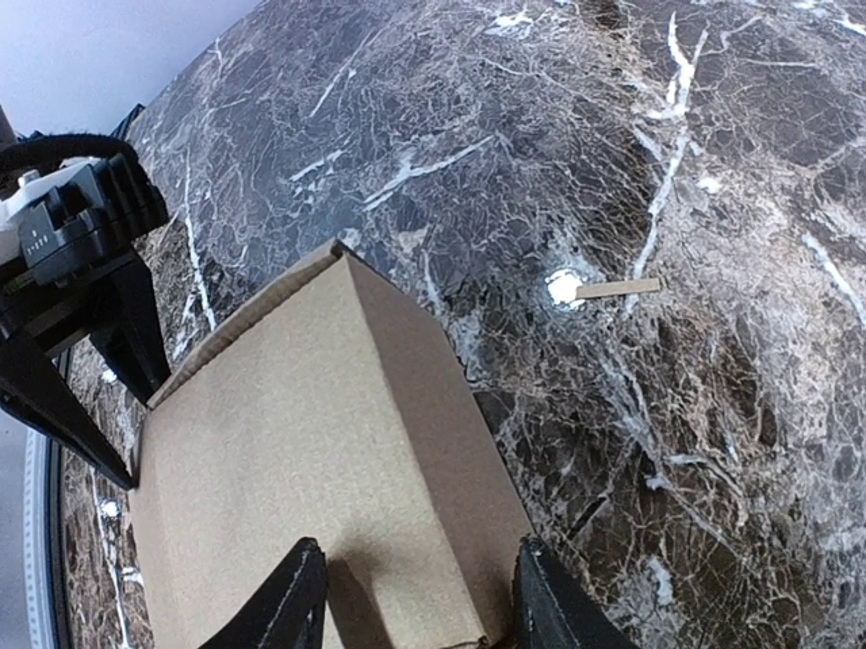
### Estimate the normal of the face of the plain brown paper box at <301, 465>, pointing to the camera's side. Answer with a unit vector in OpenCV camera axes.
x=-0.51, y=-0.32, z=-0.80

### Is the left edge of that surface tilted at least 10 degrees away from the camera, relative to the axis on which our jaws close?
yes

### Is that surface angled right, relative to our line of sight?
no

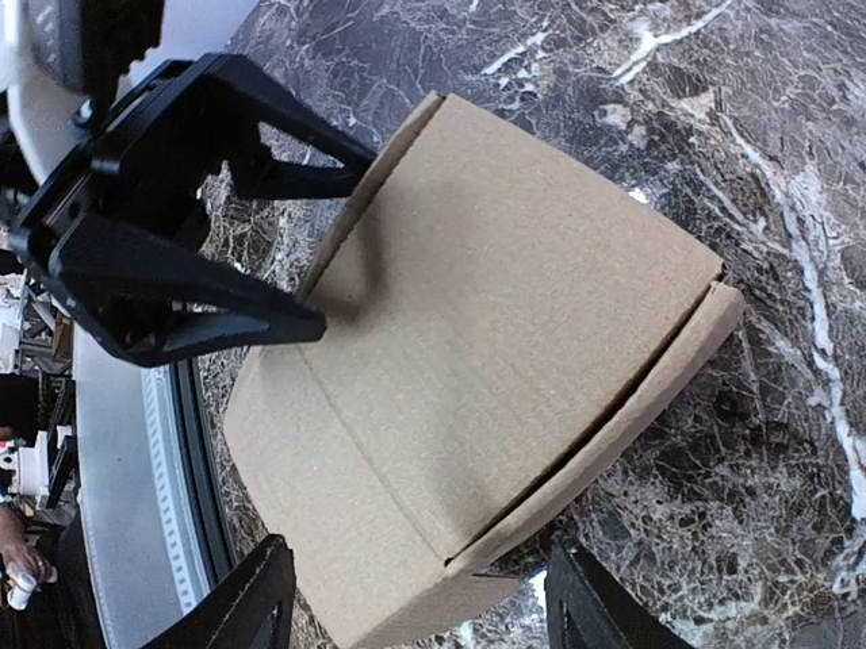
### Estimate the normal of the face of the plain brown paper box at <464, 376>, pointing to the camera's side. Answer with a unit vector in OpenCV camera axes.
x=-0.55, y=-0.18, z=-0.82

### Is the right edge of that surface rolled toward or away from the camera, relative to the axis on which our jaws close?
toward

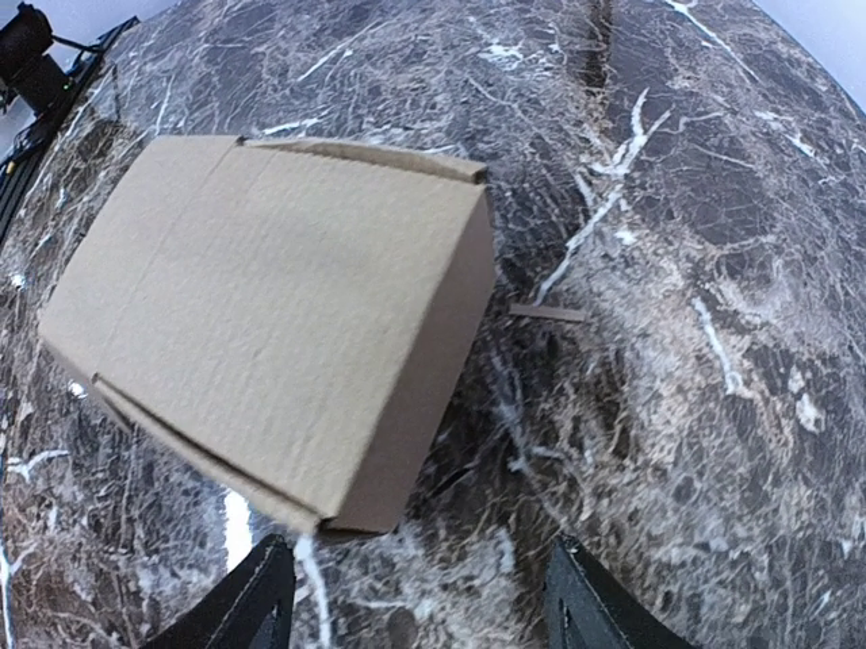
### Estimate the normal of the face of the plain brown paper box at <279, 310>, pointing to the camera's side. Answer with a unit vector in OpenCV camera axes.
x=-0.16, y=-0.39, z=-0.90

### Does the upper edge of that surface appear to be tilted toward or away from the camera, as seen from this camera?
away

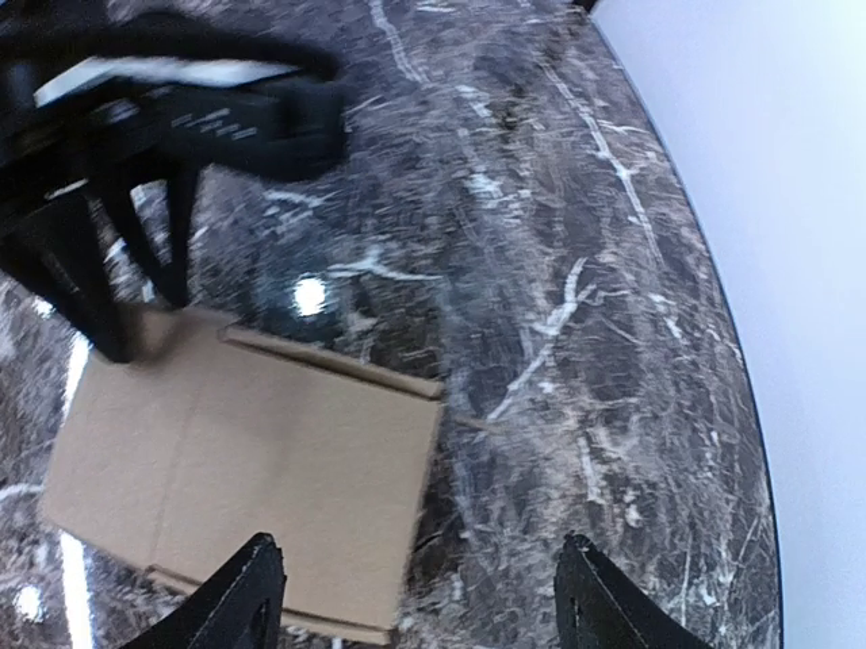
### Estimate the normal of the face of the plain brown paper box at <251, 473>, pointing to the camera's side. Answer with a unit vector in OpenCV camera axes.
x=0.25, y=-0.35, z=-0.90

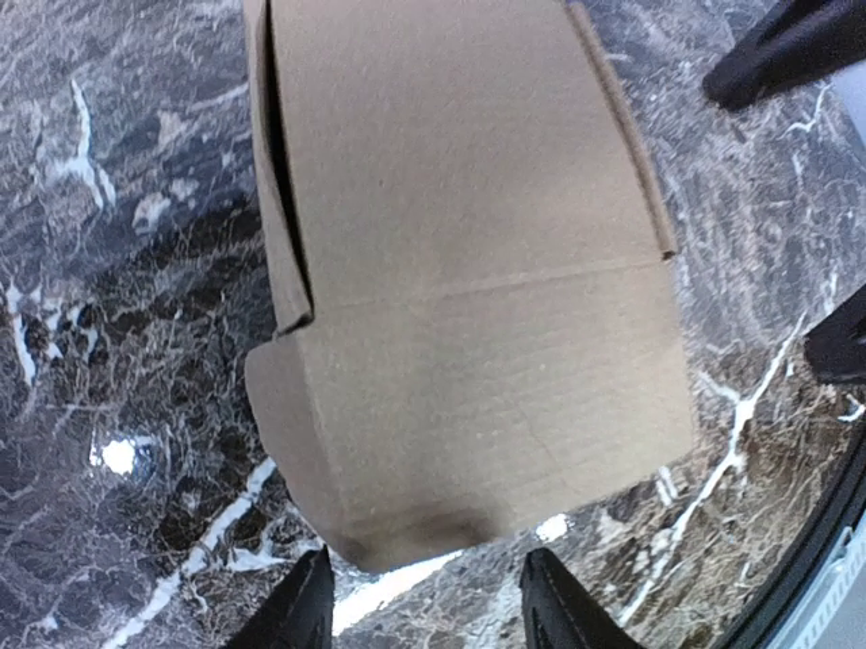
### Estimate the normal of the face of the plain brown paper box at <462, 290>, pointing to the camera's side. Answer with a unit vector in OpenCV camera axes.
x=0.27, y=-0.10, z=-0.96

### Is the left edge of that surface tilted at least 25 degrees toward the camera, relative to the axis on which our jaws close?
no

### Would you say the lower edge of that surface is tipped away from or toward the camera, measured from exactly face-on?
toward

